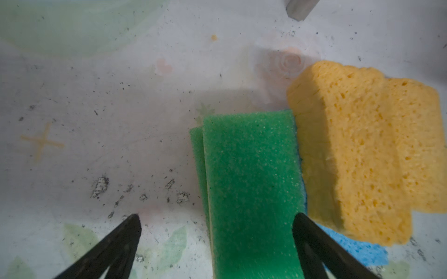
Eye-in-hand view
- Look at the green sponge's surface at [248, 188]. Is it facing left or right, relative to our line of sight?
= right
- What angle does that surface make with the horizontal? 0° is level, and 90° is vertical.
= 5 deg
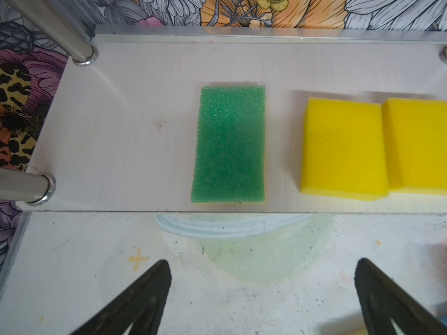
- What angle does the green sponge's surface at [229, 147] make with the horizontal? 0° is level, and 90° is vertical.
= 0 deg
